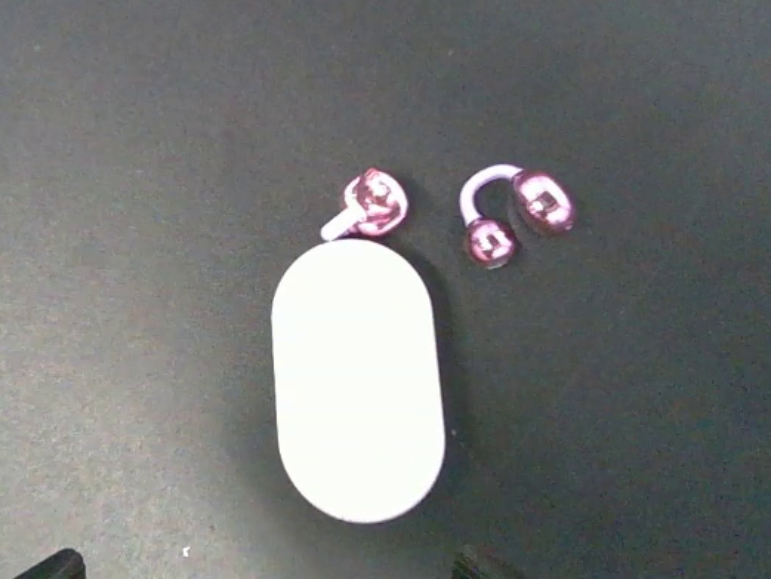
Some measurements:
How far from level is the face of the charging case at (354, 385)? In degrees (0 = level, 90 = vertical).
2°

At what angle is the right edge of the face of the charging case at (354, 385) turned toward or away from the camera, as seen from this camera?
away by 6°

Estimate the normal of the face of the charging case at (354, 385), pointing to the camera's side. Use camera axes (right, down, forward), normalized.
x=0.15, y=-0.14, z=-0.98

